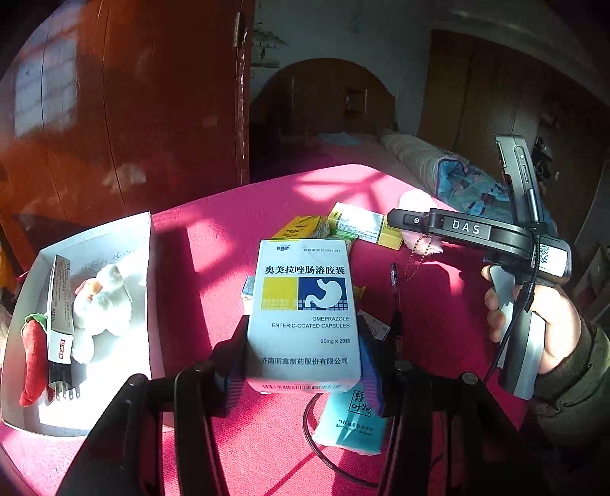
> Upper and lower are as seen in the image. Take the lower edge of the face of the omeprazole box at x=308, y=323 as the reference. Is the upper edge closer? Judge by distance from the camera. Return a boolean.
false
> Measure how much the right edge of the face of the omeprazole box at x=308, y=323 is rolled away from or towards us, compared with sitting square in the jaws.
0°
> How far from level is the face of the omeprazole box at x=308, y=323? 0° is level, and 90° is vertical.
14°
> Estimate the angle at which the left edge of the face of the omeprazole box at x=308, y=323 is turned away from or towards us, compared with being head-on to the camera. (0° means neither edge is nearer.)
2° towards
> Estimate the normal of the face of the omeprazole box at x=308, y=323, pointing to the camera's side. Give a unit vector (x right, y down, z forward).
x=0.02, y=-0.61, z=-0.80
